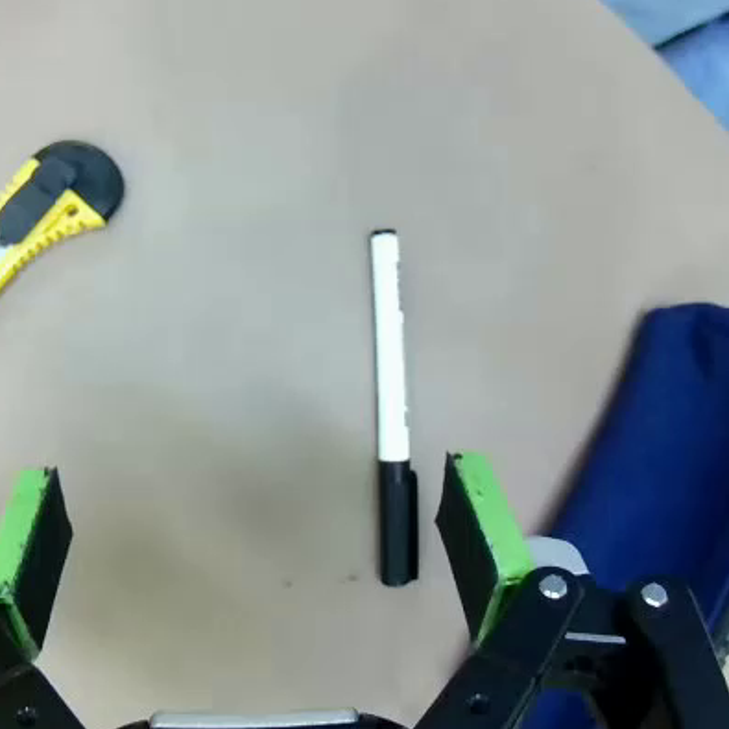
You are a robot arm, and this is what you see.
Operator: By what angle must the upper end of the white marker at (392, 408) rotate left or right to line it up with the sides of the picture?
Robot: Turn it right by 3 deg
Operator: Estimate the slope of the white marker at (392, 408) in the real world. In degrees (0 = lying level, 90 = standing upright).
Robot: 0 deg
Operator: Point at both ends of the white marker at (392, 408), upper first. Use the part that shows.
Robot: (379, 231) and (396, 586)
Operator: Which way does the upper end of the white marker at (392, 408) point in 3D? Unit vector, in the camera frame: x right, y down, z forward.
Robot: x=-0.06, y=-1.00, z=0.00
